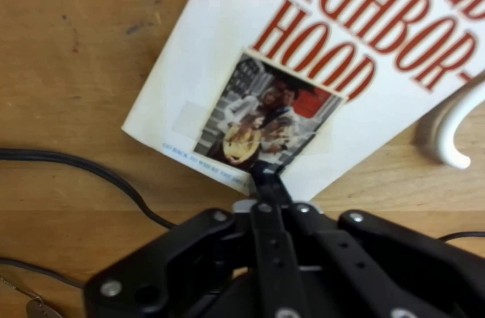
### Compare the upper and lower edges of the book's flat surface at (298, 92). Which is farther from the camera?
The lower edge.

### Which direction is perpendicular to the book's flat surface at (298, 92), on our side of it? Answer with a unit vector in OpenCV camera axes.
x=0.01, y=0.55, z=-0.83

